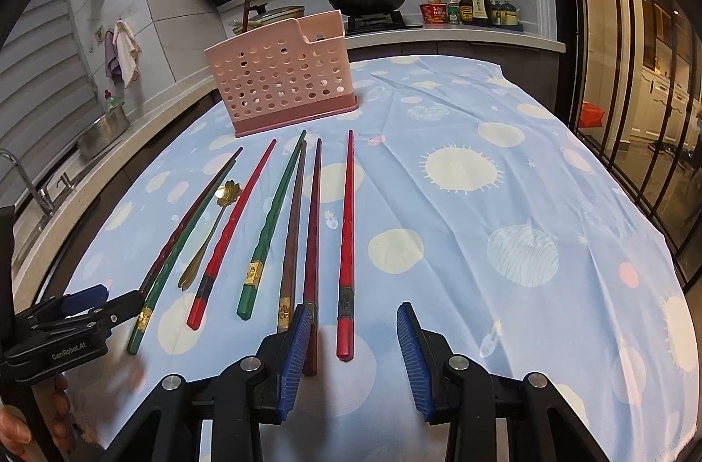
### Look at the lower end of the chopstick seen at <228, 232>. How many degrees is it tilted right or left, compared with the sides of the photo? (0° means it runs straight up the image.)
left by 24 degrees

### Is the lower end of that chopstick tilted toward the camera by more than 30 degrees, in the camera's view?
yes

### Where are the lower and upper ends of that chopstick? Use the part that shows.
<191, 328> and <275, 139>

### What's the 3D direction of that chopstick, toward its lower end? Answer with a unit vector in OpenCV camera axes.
[-0.04, 0.71, -0.70]

